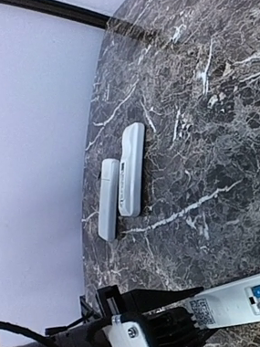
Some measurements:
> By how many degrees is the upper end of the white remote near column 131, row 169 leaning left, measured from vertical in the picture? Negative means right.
-4
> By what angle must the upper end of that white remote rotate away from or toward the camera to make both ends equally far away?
turn it 9 degrees toward the camera
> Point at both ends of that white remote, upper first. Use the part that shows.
column 135, row 122 and column 129, row 216
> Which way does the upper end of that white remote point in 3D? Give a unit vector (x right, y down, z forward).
x=0.06, y=-0.99, z=0.14
